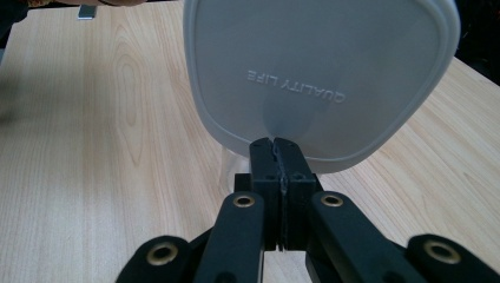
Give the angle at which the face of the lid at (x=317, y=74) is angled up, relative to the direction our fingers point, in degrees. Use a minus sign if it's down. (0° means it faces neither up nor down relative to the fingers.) -21
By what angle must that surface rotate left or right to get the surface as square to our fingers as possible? Turn it right by 12°
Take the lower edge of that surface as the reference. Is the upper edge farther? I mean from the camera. No
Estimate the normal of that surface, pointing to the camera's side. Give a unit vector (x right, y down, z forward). x=-0.19, y=0.62, z=-0.76
